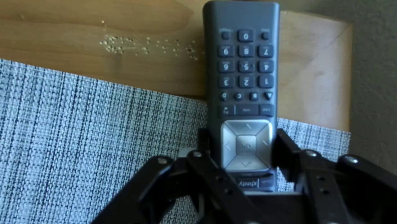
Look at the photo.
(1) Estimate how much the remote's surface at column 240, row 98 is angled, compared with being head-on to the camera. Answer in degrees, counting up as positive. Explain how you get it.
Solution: Normal (right, down, forward): x=0.01, y=0.06, z=-1.00
Result: 0
